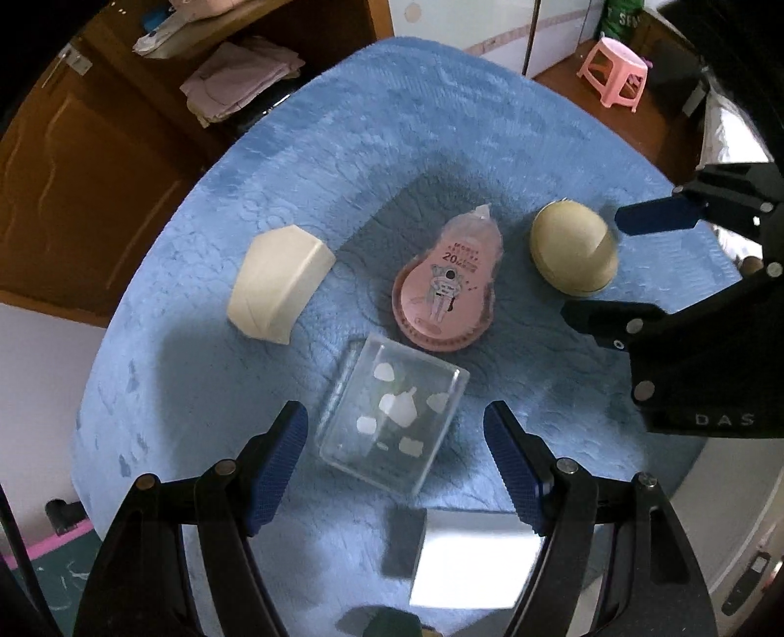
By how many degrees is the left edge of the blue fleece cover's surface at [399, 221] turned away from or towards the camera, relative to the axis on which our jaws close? 8 degrees away
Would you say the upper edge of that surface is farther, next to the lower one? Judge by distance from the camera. yes
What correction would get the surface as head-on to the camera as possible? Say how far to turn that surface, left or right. turn it 7 degrees right
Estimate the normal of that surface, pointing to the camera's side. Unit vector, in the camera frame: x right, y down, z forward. (-0.13, -0.16, -0.98)
